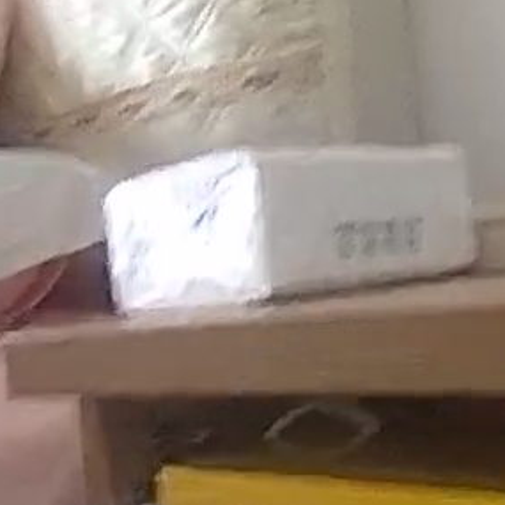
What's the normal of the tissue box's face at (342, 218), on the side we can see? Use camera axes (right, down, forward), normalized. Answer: [0.70, -0.12, -0.71]
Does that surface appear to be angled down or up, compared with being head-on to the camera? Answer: up
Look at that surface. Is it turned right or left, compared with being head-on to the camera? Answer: right
